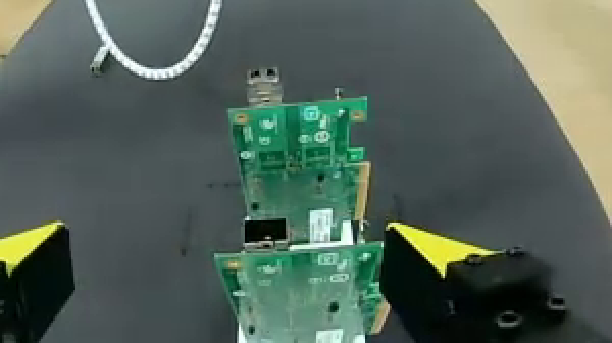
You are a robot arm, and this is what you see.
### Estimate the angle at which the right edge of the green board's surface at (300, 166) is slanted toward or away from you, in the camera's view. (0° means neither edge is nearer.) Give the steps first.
Normal (right, down, forward): x=0.09, y=0.76, z=-0.64
Result: 7° away

